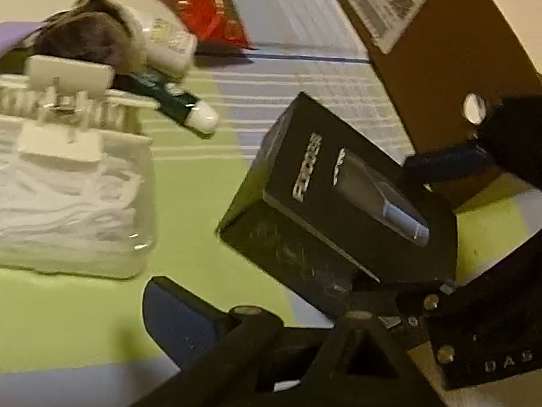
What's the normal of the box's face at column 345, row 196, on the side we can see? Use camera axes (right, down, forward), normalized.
[0.47, -0.46, -0.75]
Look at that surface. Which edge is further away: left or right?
The right edge.
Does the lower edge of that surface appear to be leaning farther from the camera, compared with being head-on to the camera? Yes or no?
No.
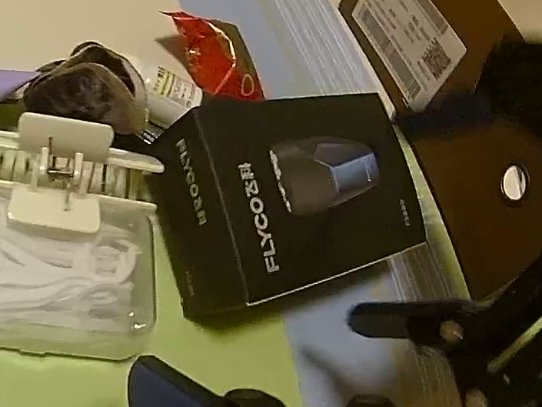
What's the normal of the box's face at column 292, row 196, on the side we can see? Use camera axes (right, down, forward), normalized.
[0.58, -0.27, -0.77]
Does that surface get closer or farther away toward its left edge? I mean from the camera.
Closer.
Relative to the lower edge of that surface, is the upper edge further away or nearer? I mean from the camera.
Further away.
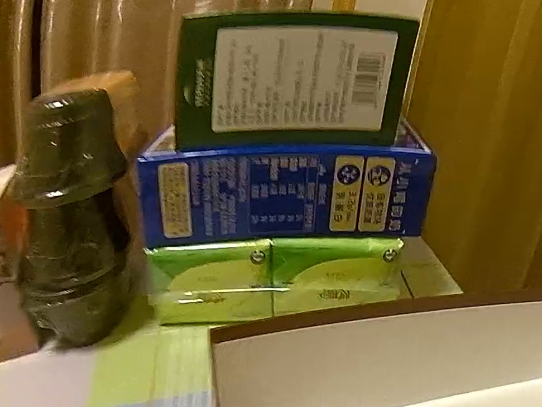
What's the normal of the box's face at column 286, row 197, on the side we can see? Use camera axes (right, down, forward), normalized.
[-0.04, 0.39, -0.92]
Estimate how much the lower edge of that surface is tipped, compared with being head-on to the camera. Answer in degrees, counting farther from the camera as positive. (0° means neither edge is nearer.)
22
